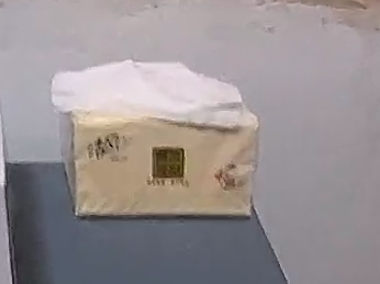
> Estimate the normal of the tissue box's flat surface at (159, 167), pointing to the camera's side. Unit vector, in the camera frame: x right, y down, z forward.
x=0.25, y=0.42, z=-0.87
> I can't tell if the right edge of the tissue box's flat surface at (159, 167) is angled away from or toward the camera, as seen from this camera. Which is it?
away from the camera
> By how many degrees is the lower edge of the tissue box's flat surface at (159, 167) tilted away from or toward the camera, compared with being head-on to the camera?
away from the camera by 28°
